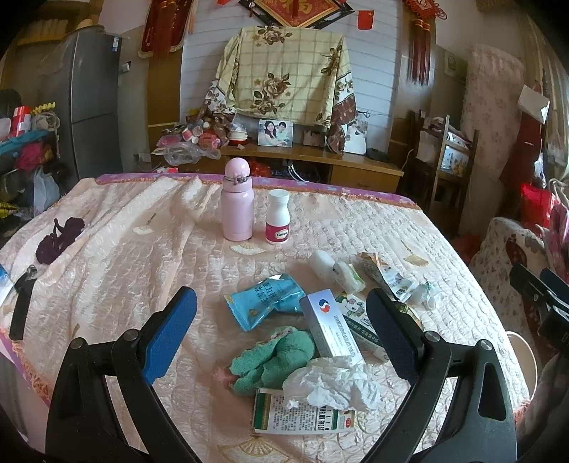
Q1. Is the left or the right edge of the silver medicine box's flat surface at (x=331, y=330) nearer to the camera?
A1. left

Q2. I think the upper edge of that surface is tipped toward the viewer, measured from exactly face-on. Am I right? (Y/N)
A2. N

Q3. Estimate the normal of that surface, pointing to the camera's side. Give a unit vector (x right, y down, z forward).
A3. [0.49, -0.59, -0.65]

